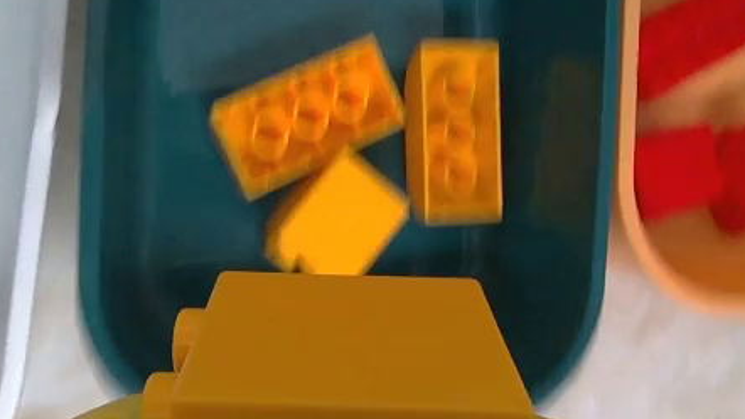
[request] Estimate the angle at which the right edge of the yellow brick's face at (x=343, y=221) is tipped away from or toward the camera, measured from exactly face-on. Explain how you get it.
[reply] Normal (right, down, forward): (0.32, 0.03, -0.95)
Result: away from the camera by 16 degrees
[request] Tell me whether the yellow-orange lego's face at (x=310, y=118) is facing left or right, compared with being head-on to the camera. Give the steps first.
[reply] Normal (right, down, forward): (0.30, 0.11, -0.95)
Result: right
